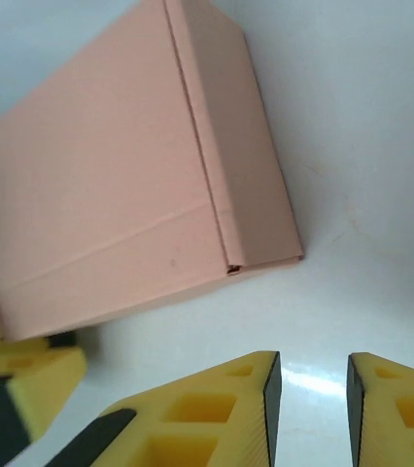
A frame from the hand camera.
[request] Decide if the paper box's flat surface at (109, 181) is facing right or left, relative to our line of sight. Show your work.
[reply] Normal (right, down, forward): x=-0.67, y=0.04, z=-0.74
Result: Left.
